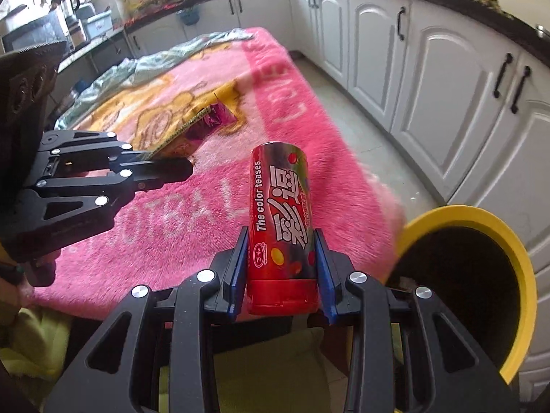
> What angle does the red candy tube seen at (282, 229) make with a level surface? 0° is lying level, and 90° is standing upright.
9 degrees
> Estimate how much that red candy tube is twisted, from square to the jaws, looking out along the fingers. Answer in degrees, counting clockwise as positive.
-2
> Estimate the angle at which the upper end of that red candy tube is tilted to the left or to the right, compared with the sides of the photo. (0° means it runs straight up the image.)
left by 2 degrees
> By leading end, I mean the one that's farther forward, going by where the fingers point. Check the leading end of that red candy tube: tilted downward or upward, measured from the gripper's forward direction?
up
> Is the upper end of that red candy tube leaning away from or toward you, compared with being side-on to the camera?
away
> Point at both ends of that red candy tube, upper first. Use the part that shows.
(279, 142) and (284, 315)
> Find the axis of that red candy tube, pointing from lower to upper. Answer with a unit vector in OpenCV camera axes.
(-0.01, -0.93, 0.38)
